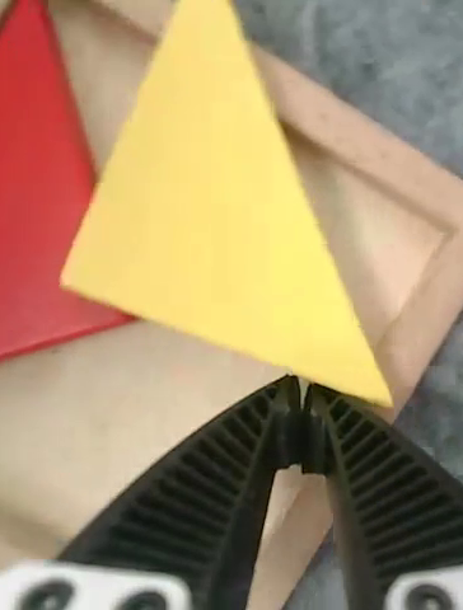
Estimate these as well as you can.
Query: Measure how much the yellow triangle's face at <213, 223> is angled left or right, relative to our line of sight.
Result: 7° left
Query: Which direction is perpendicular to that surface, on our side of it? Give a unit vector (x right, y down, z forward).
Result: (-0.09, 0.07, -0.99)
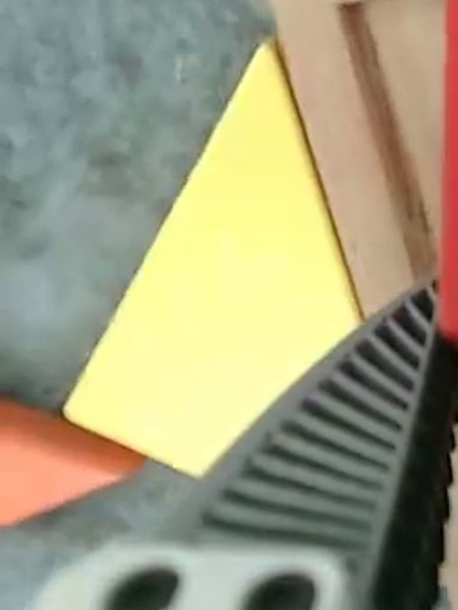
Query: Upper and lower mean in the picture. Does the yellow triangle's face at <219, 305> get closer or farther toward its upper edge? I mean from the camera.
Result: closer
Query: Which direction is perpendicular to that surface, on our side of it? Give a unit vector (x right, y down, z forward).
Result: (-0.39, 0.34, -0.86)
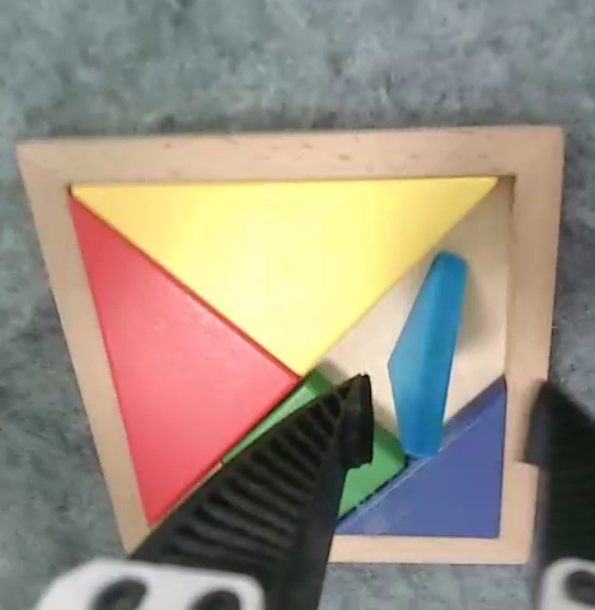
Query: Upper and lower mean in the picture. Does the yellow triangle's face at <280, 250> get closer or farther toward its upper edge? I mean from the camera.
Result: closer
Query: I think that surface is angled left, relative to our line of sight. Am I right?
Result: yes
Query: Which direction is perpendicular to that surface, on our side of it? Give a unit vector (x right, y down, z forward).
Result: (-0.24, 0.33, -0.91)
